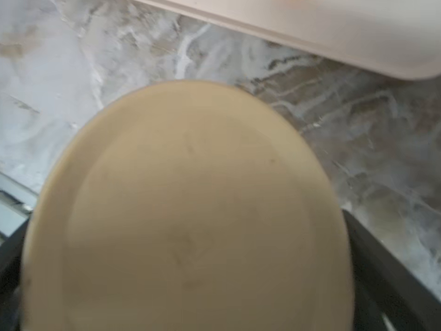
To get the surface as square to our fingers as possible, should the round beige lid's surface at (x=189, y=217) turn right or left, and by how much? turn it right by 2 degrees
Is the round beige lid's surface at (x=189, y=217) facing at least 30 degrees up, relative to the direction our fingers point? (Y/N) Y
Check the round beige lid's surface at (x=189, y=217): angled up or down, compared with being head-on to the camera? down
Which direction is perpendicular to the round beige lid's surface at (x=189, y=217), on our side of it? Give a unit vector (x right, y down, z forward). (0.07, 0.12, -0.99)
